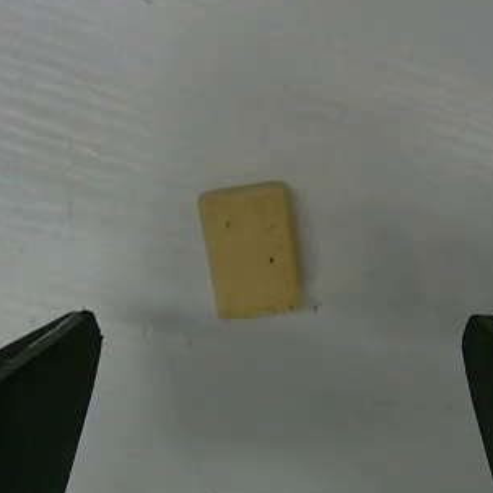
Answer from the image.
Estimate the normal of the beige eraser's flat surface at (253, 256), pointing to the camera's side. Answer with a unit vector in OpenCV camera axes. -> [-0.14, 0.28, -0.95]
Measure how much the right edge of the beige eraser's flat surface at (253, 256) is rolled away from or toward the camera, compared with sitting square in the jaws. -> 4 degrees toward the camera
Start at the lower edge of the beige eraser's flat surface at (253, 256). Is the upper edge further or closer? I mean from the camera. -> closer
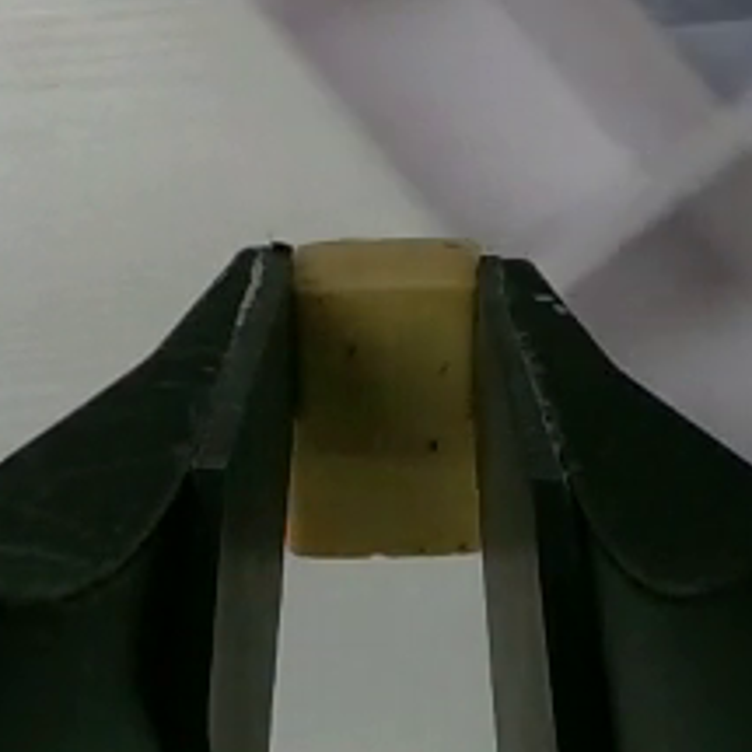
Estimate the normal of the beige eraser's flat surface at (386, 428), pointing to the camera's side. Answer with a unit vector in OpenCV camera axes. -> [0.05, 0.31, -0.95]
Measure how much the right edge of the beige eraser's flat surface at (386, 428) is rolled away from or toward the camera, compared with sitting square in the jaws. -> 4 degrees away from the camera
